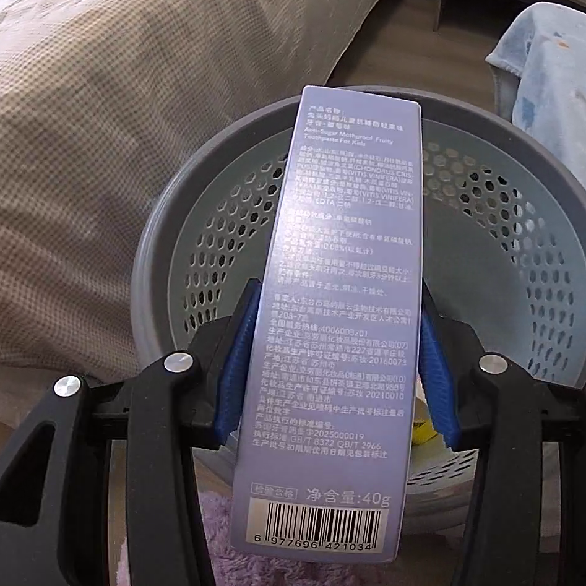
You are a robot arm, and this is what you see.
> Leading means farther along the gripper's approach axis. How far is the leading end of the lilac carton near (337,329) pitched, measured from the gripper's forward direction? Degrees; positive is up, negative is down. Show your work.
Ends: upper (358,90); lower (313,562)
Axis, lower to upper (right, down, forward): [0.13, -0.95, 0.27]
Fingers: [0.09, -0.48, 0.87]
Result: 45
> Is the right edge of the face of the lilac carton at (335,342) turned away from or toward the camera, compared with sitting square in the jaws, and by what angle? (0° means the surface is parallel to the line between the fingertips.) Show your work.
Normal (right, down, forward): [-0.03, -0.28, -0.96]
Line between the fingertips: [1.00, 0.02, -0.10]
Result: 3 degrees away from the camera
